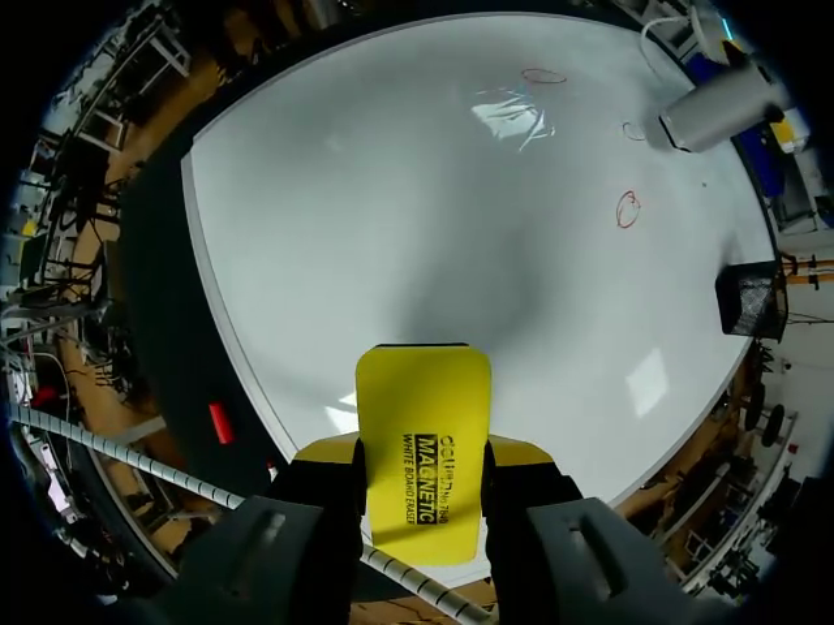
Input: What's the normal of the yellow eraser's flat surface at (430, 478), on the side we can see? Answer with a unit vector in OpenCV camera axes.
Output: x=-0.06, y=-0.06, z=-1.00
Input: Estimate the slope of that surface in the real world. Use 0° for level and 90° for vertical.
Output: 4°
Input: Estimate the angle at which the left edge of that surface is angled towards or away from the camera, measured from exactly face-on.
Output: away by 1°
